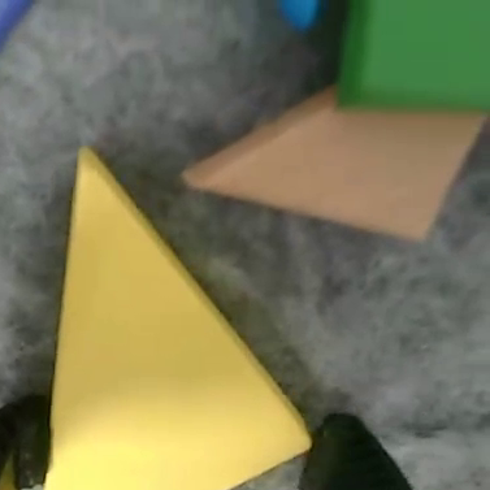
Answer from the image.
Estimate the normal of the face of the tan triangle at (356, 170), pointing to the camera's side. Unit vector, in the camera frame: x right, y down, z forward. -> [0.19, 0.41, -0.89]
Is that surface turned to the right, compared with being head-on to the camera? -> yes
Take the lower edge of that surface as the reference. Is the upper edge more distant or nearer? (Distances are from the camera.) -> nearer
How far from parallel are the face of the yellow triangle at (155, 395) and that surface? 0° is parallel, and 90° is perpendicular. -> 3°
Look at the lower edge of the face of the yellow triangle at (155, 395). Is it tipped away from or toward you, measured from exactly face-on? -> away from me
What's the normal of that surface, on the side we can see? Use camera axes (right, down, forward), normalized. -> [0.19, 0.37, -0.91]
